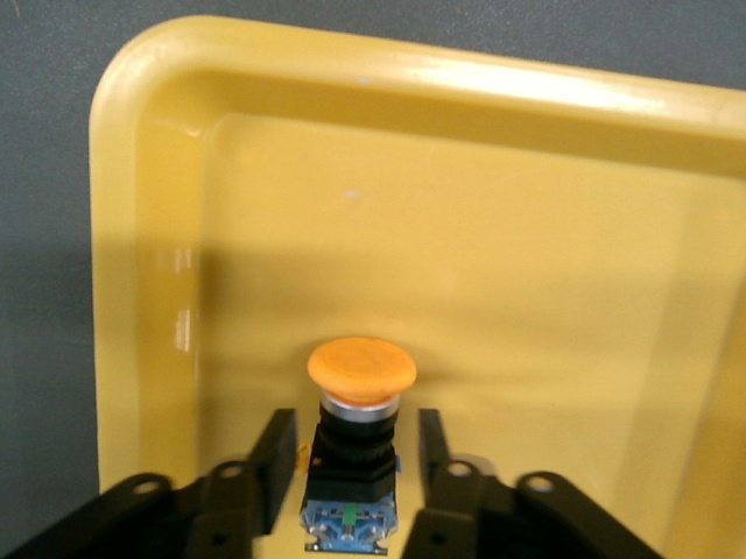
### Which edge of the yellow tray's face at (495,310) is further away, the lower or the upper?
the lower edge

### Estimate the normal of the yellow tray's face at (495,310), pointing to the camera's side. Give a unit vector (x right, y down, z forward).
[0.03, 0.23, -0.97]

